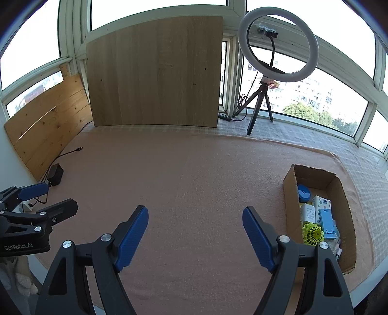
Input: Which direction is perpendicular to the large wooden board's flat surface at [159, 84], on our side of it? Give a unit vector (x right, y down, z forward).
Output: (-0.13, 0.52, -0.85)
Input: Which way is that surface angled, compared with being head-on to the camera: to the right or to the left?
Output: left
